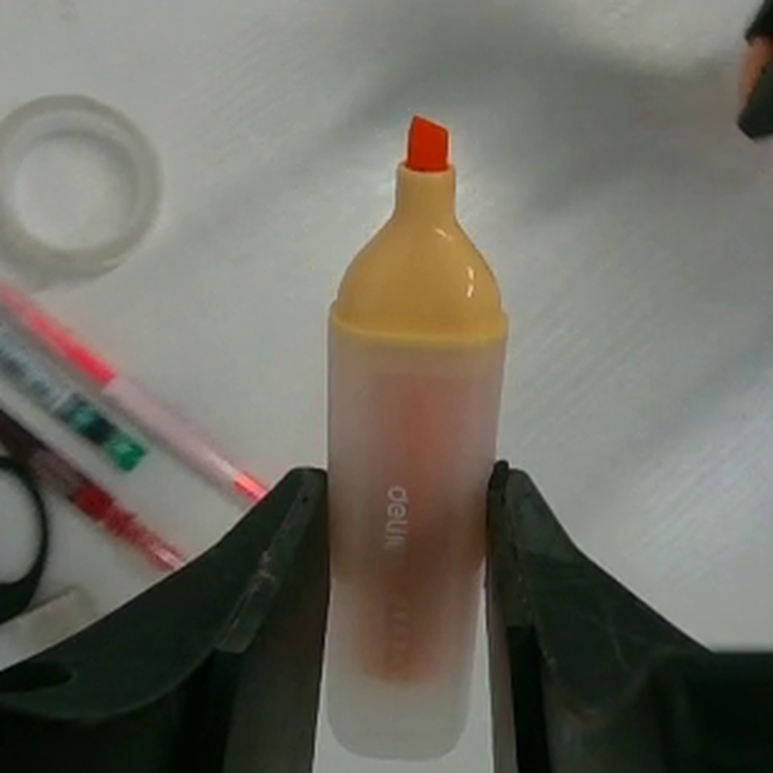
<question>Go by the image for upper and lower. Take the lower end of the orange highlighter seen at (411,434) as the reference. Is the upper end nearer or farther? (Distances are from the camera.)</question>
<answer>nearer</answer>
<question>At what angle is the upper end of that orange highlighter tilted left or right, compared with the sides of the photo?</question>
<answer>right by 3°</answer>
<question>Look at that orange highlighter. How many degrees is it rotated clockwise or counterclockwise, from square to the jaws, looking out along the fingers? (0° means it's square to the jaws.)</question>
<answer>clockwise by 4°</answer>
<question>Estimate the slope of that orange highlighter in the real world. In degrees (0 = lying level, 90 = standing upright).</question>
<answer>26°</answer>
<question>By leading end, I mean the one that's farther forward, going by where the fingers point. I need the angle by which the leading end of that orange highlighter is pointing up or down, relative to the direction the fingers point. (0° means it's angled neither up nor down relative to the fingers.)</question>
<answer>up by 67°</answer>
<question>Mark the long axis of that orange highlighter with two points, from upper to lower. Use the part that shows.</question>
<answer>(427,119) and (395,758)</answer>
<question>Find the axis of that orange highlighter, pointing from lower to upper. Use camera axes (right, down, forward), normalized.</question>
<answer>[0.03, -0.88, -0.46]</answer>
